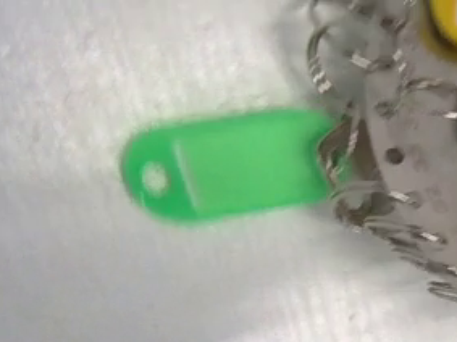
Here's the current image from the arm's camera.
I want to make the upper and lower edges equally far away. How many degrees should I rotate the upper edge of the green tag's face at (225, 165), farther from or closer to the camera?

Turn it farther from the camera by 4 deg

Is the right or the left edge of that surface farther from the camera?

The right edge

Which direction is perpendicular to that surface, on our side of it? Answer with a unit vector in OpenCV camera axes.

(0.21, 0.08, -0.97)

